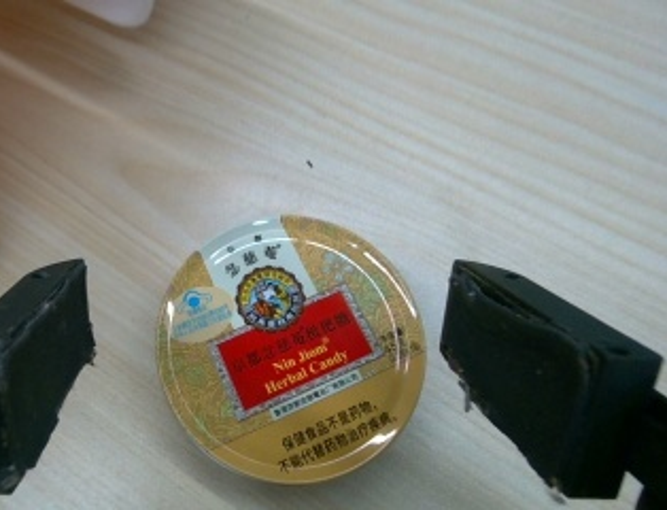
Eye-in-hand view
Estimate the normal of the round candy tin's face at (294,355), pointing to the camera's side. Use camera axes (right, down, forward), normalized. x=0.18, y=-0.33, z=-0.93
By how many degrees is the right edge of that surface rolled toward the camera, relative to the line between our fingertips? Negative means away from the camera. 3
